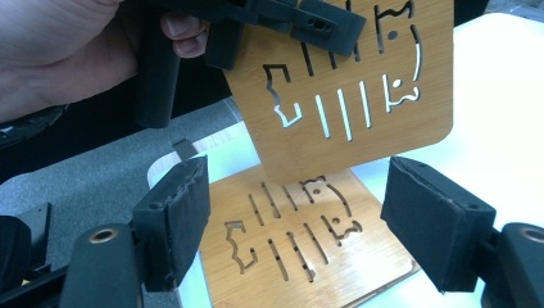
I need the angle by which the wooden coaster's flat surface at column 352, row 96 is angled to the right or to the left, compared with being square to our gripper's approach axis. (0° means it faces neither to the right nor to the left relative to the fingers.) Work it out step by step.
Normal (right, down, forward): x=0.01, y=0.53, z=-0.85
Fingers: x=-0.01, y=-0.31, z=0.95
Result: 1° to the right
